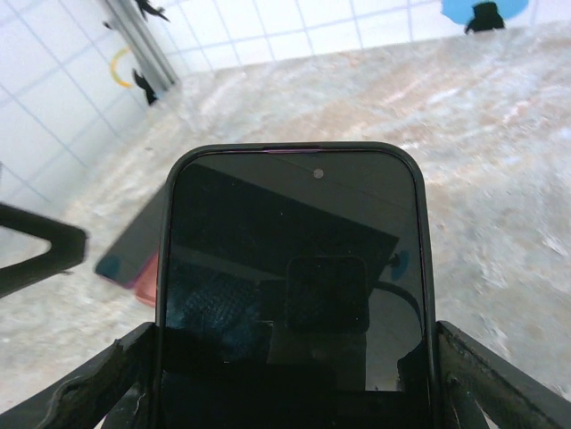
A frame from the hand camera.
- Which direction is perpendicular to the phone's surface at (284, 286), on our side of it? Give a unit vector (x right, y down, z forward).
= [-0.09, -0.22, -0.97]
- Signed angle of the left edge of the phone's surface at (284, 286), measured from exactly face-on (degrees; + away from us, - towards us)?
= 6
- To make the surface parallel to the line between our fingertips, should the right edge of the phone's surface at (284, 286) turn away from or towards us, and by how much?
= Turn it 4 deg away from us.
